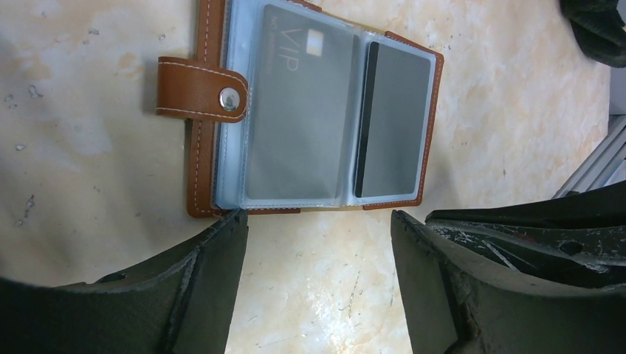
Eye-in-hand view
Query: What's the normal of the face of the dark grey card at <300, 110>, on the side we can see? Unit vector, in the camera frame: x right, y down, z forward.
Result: [0.55, 0.16, -0.82]
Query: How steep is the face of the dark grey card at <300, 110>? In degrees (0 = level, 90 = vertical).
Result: 0 degrees
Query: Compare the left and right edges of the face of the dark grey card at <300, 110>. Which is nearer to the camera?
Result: left
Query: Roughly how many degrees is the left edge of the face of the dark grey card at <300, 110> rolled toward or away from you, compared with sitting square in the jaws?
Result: toward by 34 degrees
